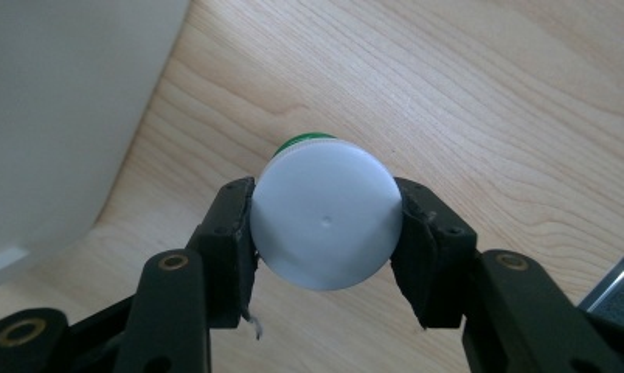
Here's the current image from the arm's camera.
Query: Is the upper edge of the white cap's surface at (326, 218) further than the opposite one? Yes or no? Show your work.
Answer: Normal (right, down, forward): (0.03, 0.12, -0.99)
Result: No.
